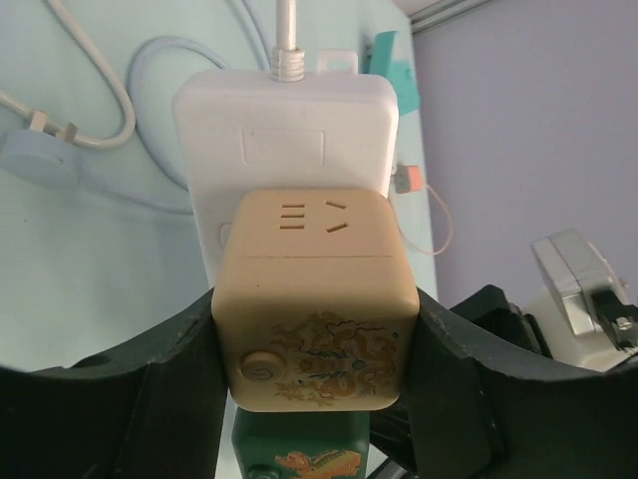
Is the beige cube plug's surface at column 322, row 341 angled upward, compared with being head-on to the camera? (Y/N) N
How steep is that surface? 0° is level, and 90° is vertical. 60 degrees
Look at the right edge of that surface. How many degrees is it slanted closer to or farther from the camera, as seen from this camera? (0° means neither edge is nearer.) farther by 2 degrees
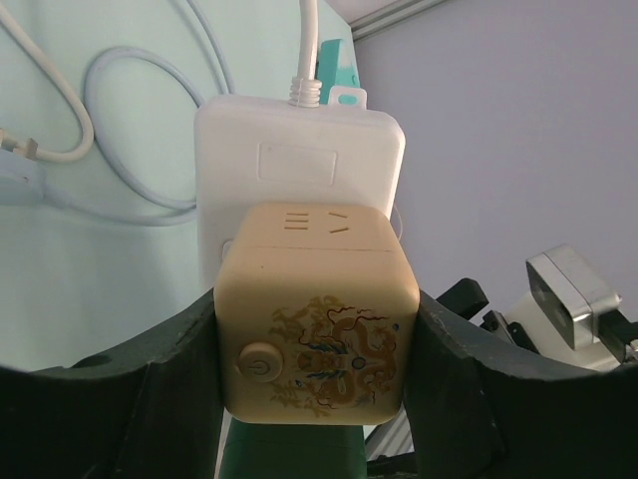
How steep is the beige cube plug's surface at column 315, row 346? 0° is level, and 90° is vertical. 65 degrees
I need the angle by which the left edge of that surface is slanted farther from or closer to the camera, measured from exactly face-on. 0 degrees
